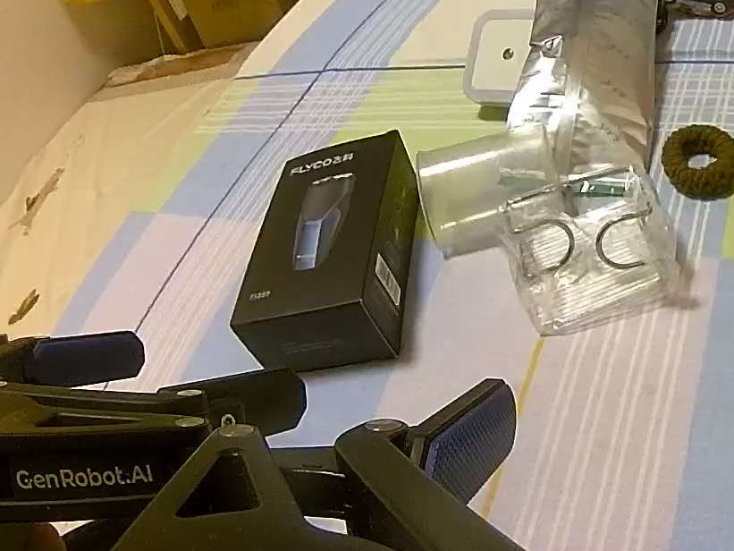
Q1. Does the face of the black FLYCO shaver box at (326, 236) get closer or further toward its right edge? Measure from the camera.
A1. Closer.

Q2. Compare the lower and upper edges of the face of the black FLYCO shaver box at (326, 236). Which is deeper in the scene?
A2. Upper.

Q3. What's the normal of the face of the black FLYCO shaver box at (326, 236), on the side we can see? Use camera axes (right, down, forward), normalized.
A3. x=-0.42, y=-0.63, z=-0.65

